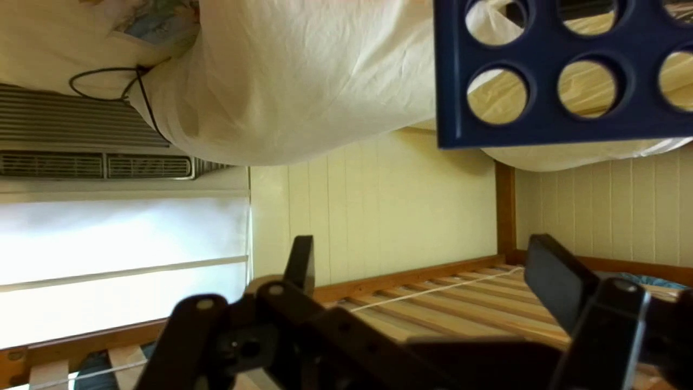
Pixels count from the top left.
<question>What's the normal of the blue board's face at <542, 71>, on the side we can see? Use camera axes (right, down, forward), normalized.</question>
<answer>[-0.21, 0.07, -0.97]</answer>
